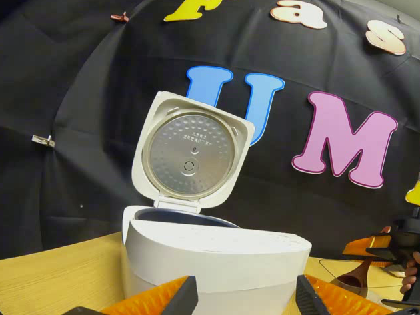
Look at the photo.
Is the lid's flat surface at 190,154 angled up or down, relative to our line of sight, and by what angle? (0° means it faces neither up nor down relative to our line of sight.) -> Down by 10°.
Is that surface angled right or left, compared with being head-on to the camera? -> Right.
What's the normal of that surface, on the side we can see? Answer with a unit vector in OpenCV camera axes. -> [0.27, 0.19, -0.95]
